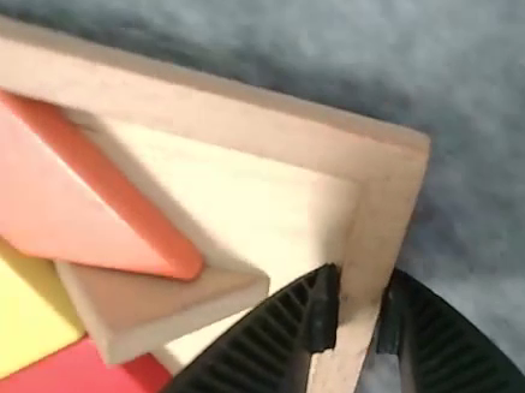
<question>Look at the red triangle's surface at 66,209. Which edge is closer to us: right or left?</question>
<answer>Right.</answer>
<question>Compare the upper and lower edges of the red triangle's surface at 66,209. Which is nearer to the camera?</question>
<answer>Upper.</answer>
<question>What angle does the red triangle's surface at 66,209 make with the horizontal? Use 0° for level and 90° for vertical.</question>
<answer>5 deg.</answer>
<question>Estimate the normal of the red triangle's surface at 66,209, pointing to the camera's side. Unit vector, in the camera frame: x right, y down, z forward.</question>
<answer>[-0.16, 0.50, -0.85]</answer>
